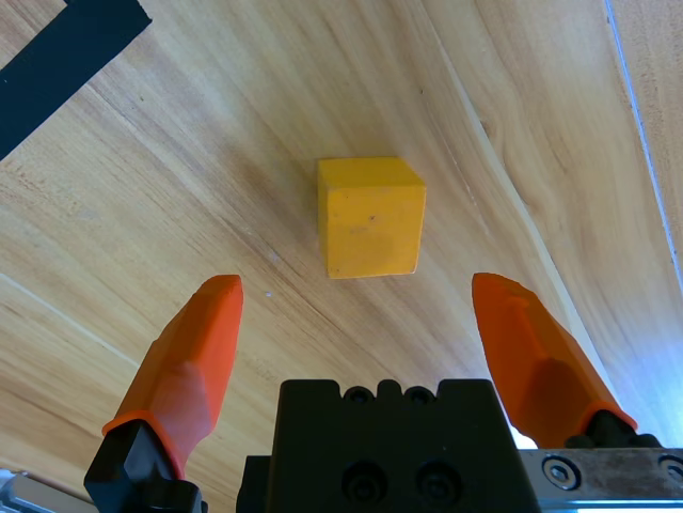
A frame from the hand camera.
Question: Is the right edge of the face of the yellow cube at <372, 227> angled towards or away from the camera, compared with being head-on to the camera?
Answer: Away

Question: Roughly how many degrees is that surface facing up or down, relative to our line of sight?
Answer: Down by 26 deg

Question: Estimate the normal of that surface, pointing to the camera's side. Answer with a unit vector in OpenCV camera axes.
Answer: (0.17, 0.48, -0.86)

